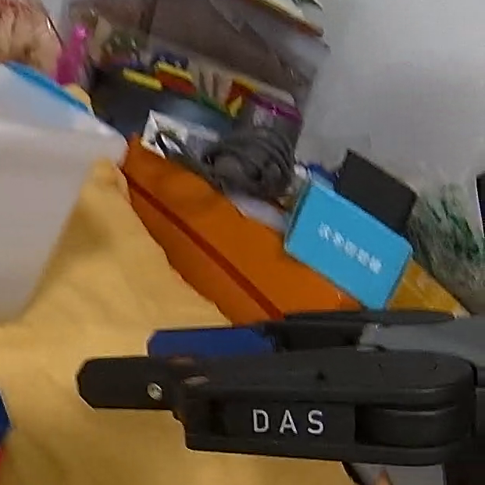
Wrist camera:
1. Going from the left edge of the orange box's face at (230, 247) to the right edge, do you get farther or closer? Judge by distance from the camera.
Closer
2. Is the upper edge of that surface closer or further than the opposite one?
Further
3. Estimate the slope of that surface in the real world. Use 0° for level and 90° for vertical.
90 degrees
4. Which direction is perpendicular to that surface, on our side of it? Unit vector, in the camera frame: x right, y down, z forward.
(-0.62, -0.15, -0.77)
